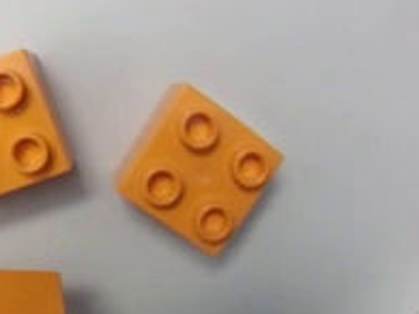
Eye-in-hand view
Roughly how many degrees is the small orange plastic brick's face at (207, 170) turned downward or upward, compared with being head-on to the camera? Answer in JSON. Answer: {"direction": "down", "degrees": 11}
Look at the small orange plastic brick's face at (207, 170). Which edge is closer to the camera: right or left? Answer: The left edge.
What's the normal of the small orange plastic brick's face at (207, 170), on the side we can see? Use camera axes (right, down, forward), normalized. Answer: [0.27, 0.16, -0.95]
